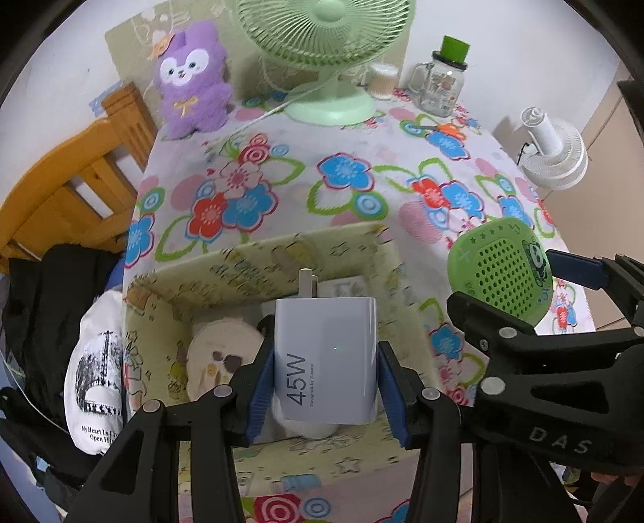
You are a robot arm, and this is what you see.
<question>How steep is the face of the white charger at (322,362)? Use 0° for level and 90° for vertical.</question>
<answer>12°</answer>
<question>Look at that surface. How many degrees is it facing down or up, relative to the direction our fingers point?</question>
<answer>up by 31°</answer>
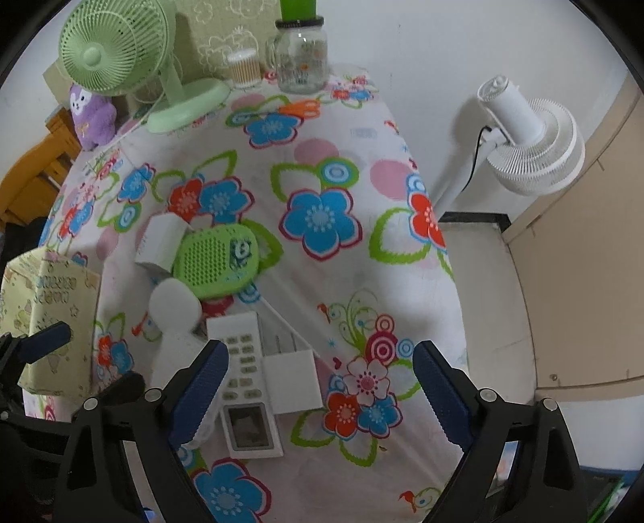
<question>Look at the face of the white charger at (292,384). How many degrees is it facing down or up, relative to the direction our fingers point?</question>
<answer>up by 35°</answer>
